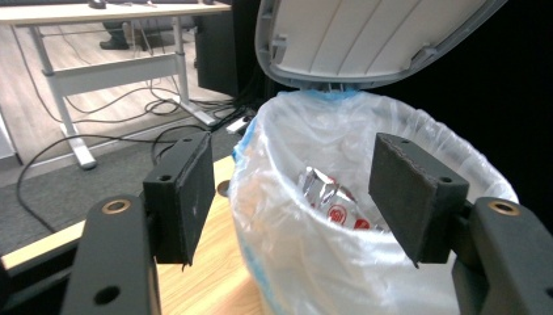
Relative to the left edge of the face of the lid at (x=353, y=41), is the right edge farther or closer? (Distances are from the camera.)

Farther

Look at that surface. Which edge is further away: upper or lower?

The lower edge

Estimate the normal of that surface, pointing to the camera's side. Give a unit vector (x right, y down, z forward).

(0.10, 0.94, -0.33)

